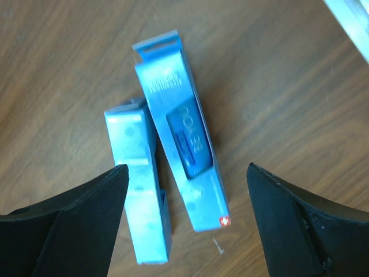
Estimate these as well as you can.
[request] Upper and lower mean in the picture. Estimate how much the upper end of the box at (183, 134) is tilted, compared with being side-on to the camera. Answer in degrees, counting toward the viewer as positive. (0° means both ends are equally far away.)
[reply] 19
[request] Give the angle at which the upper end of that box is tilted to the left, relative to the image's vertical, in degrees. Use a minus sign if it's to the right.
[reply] 18
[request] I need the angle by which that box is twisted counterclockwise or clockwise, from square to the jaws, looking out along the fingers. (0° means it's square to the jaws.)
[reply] 20 degrees counterclockwise
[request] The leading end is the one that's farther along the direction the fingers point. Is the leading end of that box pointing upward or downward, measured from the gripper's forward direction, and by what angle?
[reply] 59 degrees upward
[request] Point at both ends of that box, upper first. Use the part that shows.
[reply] (152, 37) and (214, 229)
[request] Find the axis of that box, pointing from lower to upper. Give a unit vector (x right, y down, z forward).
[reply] [-0.30, -0.91, -0.29]
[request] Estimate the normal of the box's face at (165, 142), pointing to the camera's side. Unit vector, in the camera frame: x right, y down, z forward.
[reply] [-0.07, 0.33, -0.94]
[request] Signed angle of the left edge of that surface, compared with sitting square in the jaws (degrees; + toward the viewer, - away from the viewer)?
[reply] -3
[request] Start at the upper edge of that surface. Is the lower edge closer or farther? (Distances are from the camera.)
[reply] farther
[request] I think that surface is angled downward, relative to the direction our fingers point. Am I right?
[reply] nope
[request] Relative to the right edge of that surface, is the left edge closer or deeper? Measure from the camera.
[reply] deeper
